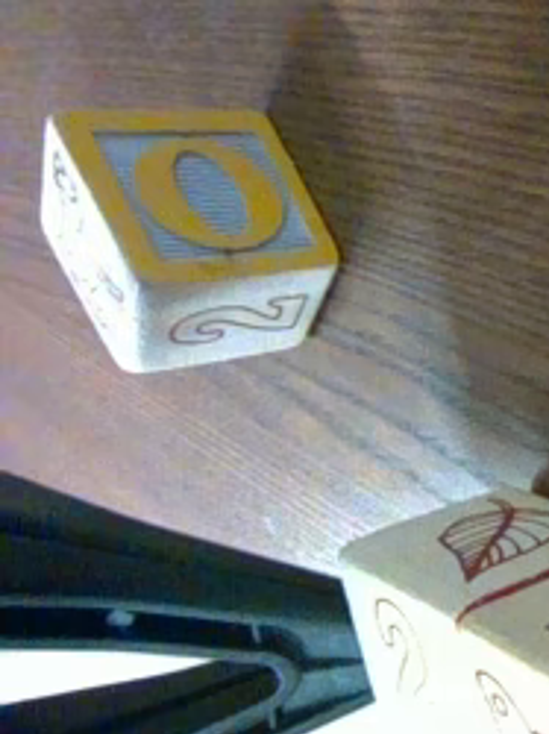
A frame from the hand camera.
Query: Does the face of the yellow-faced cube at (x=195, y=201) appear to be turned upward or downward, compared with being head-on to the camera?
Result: Up
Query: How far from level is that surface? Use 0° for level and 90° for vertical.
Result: 89°
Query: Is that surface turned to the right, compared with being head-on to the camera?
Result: Yes
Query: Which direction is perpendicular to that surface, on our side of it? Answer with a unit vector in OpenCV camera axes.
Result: [0.23, -0.43, -0.87]
